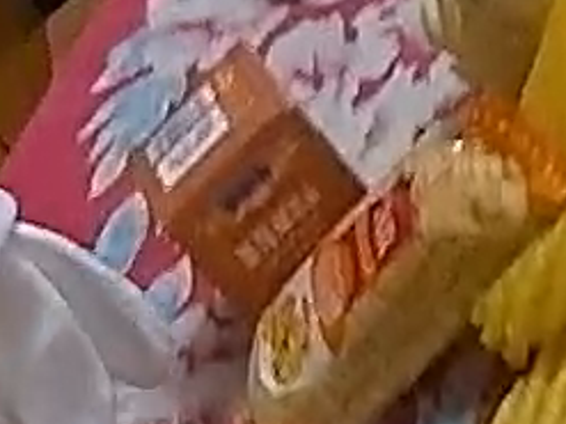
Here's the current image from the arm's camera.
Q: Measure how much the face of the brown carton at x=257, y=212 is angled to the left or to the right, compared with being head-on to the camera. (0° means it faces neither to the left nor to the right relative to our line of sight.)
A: 14 deg to the right
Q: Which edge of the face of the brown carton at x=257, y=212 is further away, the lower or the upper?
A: the lower edge
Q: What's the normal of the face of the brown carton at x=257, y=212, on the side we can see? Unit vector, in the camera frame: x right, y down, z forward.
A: (0.25, 0.37, -0.90)
